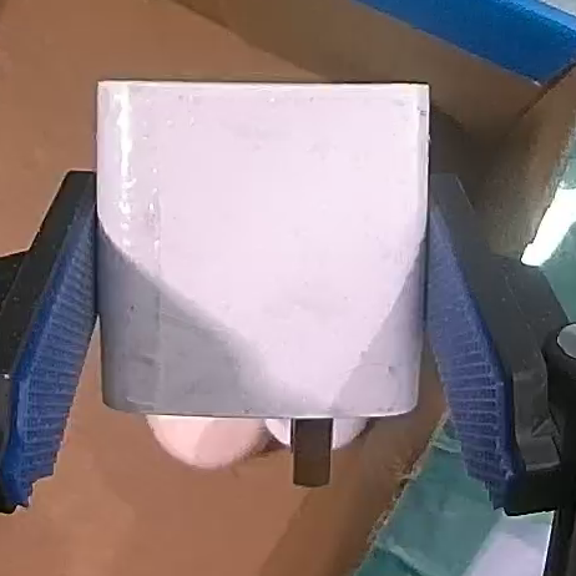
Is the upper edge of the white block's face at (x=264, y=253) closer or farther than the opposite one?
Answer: Closer.
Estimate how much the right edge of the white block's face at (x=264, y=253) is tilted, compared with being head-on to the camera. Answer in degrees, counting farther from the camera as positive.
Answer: 1
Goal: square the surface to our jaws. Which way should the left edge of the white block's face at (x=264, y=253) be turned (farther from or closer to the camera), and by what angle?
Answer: Turn it farther from the camera by 1°.
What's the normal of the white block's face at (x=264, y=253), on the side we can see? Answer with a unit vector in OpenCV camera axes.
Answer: x=0.05, y=0.23, z=-0.97
